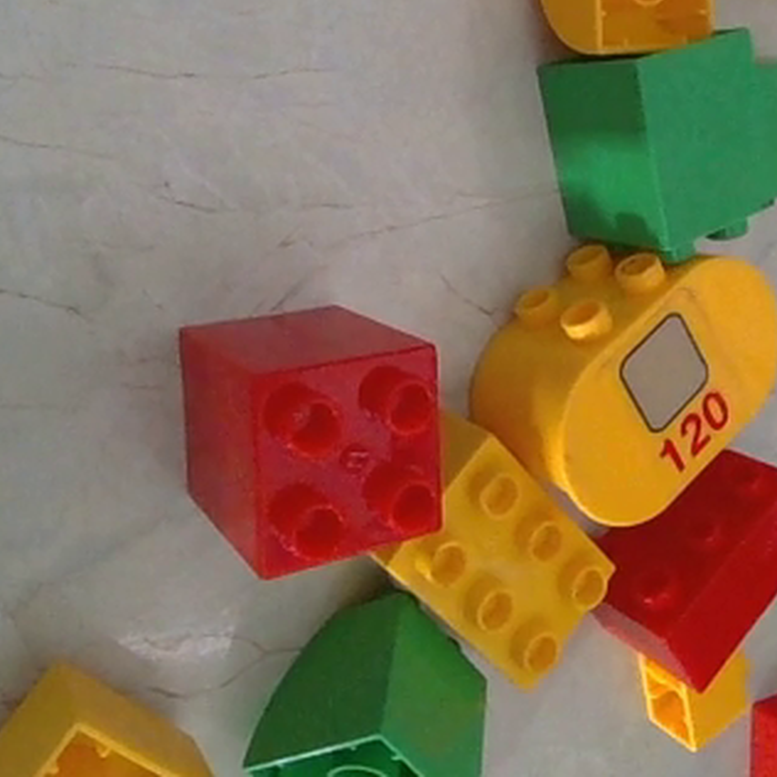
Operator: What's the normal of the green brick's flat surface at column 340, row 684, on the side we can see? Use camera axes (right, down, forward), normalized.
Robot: [-0.56, -0.66, -0.50]
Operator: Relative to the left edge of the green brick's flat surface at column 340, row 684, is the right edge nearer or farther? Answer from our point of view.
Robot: Nearer
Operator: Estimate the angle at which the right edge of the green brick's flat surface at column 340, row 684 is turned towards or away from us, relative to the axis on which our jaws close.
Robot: 32 deg towards
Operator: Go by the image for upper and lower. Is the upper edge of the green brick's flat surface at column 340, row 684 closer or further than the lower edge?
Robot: Further
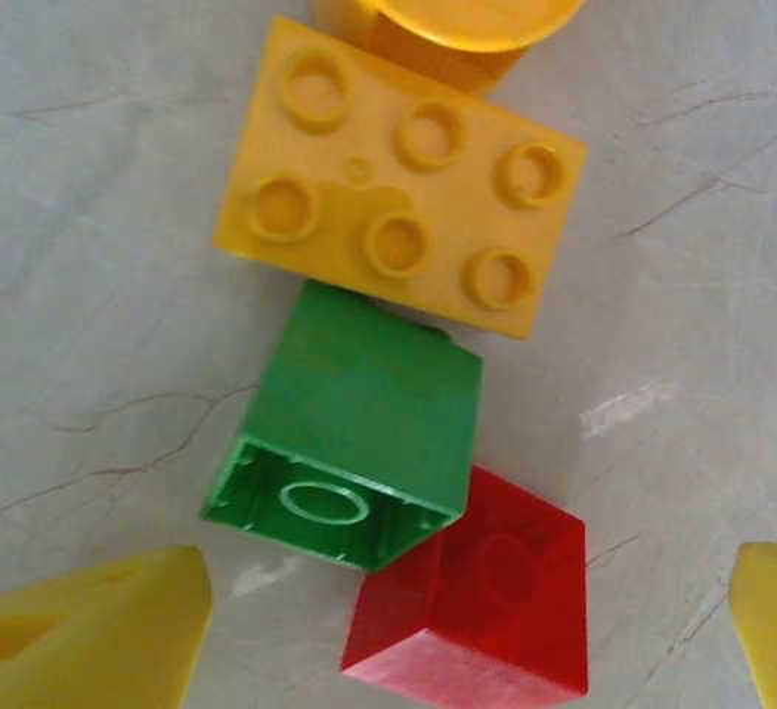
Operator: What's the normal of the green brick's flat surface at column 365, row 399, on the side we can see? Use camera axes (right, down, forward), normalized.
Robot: [0.39, -0.50, -0.78]
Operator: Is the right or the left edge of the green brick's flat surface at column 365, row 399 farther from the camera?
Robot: Right
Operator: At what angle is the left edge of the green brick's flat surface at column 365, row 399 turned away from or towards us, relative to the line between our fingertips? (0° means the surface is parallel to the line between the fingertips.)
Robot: 29 deg towards
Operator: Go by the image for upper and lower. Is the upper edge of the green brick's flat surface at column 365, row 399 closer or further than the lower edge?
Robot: Further
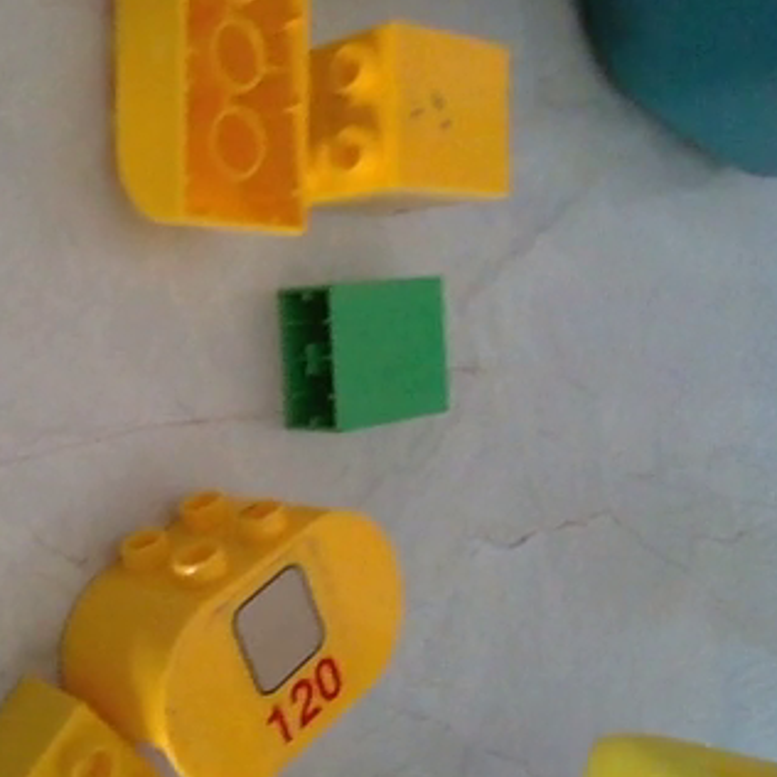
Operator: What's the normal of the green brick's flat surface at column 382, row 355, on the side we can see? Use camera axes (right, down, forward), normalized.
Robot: [0.77, 0.01, -0.63]
